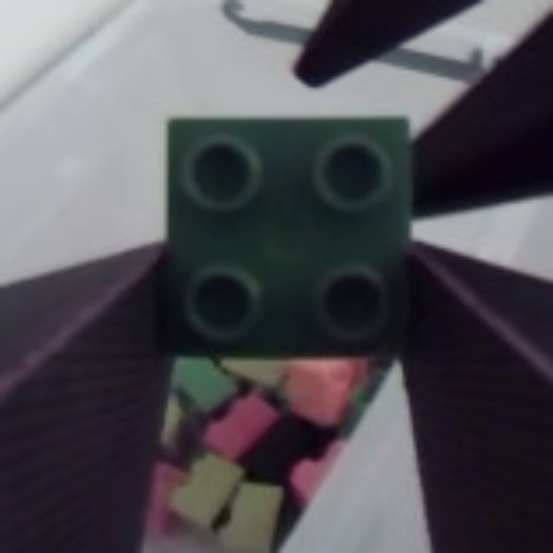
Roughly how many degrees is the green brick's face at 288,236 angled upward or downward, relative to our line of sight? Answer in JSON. {"direction": "down", "degrees": 4}
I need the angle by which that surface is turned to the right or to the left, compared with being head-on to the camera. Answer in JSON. {"direction": "right", "degrees": 2}
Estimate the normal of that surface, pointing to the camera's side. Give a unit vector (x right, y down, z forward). (0.03, 0.13, -0.99)
